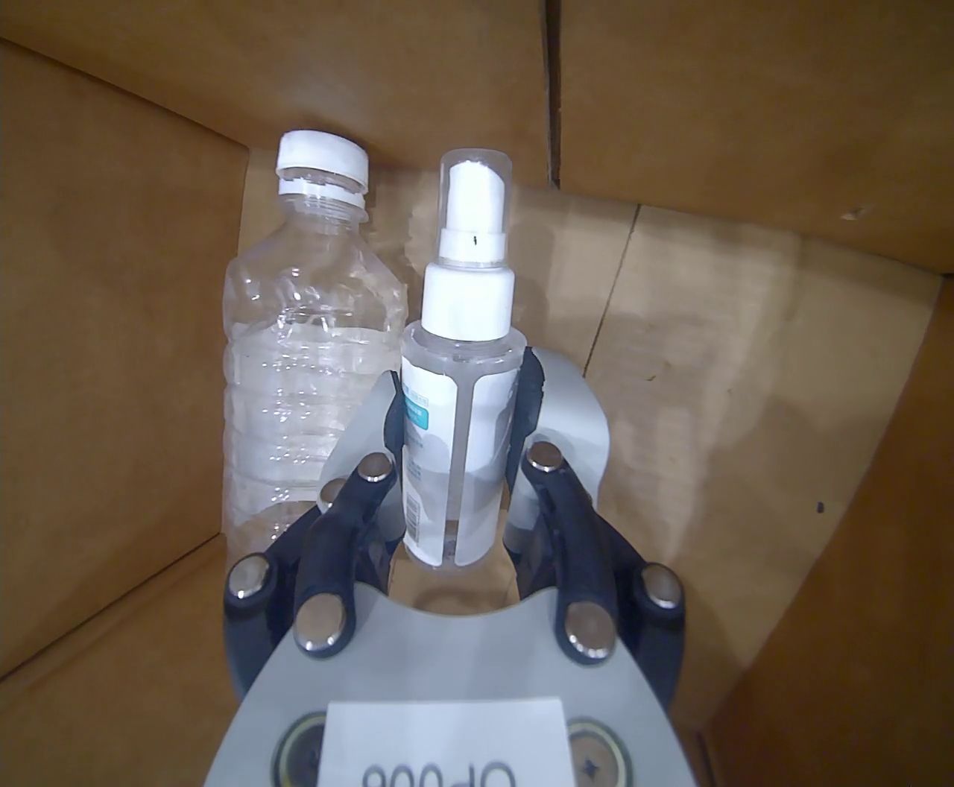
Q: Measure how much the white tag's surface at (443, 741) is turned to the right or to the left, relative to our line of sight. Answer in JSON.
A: {"direction": "left", "degrees": 3}
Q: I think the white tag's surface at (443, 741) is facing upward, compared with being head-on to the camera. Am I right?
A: Yes
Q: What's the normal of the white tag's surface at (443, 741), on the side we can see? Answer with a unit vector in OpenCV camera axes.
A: (0.01, -0.80, -0.60)
